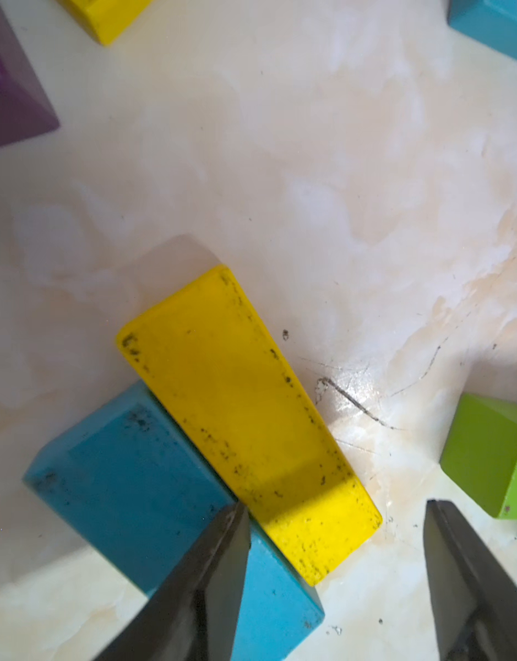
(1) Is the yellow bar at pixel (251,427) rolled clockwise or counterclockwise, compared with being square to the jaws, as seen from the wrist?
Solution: counterclockwise
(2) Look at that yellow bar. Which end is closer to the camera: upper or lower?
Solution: the upper end
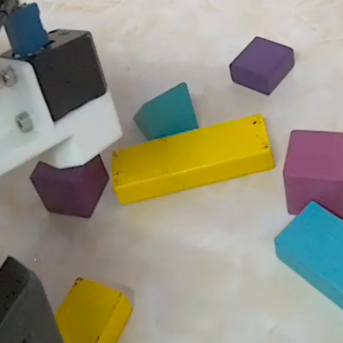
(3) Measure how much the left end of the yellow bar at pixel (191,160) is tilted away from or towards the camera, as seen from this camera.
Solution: away from the camera by 2°
